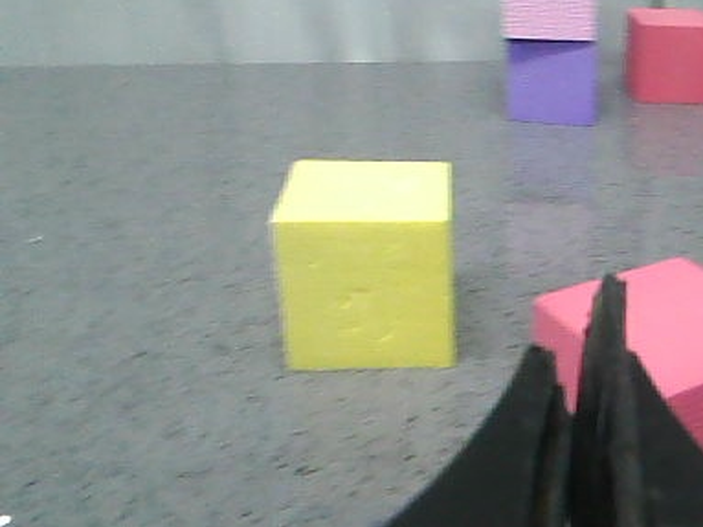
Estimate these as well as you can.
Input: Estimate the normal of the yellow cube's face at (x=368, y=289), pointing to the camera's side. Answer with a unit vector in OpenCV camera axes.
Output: x=-0.12, y=0.46, z=-0.88
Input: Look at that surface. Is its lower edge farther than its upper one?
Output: yes
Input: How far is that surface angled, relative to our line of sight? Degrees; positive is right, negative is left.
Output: -7
